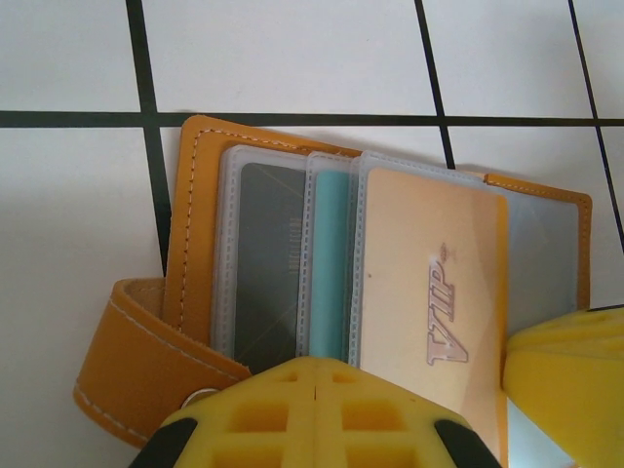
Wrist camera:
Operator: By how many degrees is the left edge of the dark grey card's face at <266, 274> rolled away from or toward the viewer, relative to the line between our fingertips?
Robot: 19 degrees toward
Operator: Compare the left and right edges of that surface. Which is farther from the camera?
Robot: right
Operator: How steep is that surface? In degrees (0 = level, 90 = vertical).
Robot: 6 degrees
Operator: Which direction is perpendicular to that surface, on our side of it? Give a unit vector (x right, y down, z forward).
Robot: x=0.32, y=-0.13, z=-0.94
